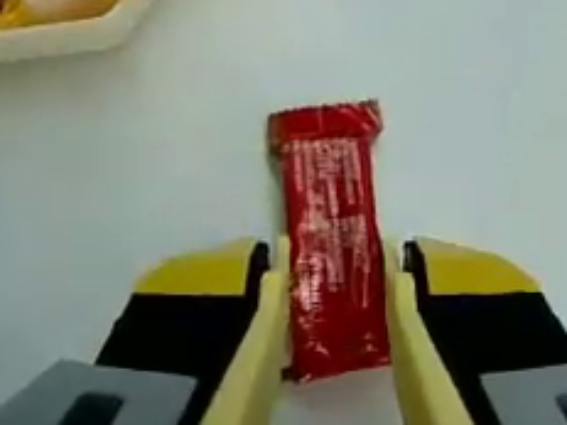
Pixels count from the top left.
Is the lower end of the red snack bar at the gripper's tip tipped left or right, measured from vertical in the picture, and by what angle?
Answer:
right by 5°
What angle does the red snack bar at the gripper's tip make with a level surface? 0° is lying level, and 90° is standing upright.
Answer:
0°
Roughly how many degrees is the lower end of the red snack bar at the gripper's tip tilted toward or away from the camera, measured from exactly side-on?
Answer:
toward by 18°
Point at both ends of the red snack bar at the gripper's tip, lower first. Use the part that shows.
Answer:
(347, 379) and (323, 105)
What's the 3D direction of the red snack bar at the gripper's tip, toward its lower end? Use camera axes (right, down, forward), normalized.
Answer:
(0.03, 0.94, -0.34)
